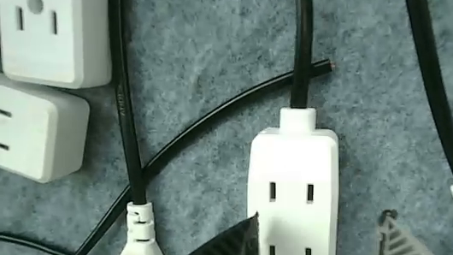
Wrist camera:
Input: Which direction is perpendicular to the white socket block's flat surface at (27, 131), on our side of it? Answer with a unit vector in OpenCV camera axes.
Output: [-0.27, 0.13, -0.95]
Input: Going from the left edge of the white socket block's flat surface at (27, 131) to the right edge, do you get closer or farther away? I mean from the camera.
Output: closer
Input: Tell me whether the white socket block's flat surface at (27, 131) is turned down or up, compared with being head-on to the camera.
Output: down
